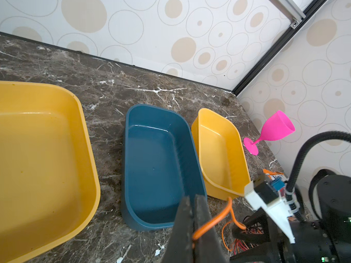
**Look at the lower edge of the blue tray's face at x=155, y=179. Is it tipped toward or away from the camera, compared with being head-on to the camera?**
toward

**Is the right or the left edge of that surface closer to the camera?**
left

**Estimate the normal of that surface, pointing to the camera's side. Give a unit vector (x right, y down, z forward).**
[0.46, -0.56, -0.68]

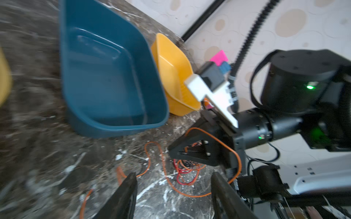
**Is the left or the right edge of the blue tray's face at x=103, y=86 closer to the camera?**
left

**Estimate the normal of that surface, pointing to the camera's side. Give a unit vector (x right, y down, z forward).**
[0.70, -0.43, -0.56]

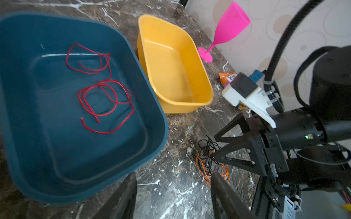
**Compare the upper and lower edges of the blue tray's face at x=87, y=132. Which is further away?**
upper

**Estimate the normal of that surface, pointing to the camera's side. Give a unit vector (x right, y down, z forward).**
[0.47, -0.44, -0.76]

